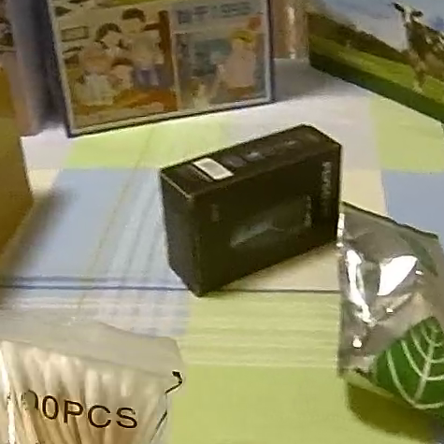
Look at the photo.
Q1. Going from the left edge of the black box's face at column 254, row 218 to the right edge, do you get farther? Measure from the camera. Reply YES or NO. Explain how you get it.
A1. Normal (right, down, forward): [0.55, 0.41, -0.73]
Result: YES

